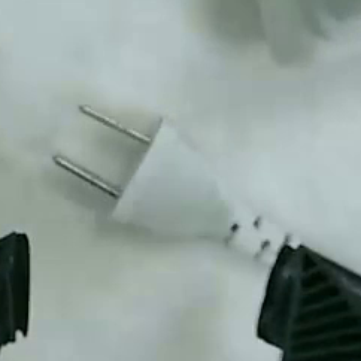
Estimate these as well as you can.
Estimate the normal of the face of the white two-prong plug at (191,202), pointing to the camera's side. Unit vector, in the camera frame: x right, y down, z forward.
(0.09, 0.20, -0.97)
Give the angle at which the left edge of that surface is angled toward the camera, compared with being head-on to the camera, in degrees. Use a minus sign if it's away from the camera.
6
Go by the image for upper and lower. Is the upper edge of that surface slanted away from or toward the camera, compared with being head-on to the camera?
toward the camera
